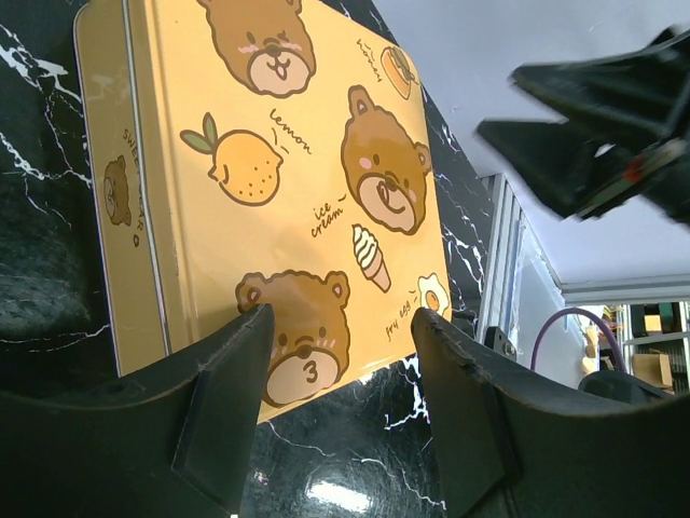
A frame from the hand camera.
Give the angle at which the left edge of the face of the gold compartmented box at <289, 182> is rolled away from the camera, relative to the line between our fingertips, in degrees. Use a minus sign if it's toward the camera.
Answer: -49
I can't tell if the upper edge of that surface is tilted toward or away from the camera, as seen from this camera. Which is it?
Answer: Away.
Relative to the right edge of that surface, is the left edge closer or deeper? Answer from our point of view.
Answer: Closer.
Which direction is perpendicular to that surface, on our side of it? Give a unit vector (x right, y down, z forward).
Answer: [0.76, -0.12, -0.64]
